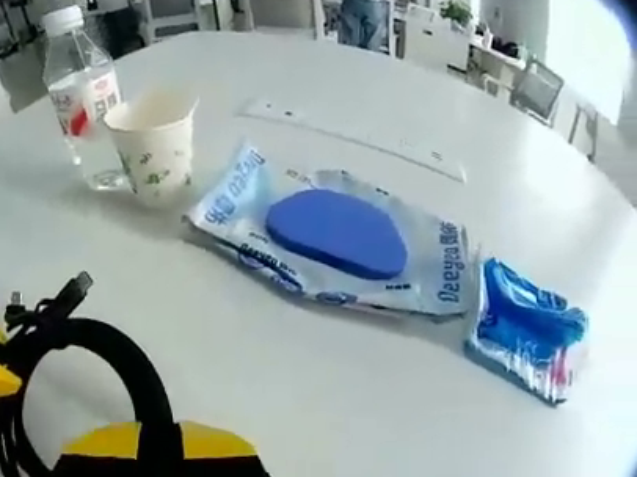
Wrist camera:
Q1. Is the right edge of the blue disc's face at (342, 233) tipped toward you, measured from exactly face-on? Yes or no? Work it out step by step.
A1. Normal (right, down, forward): [0.15, -0.69, -0.71]
Result: No.

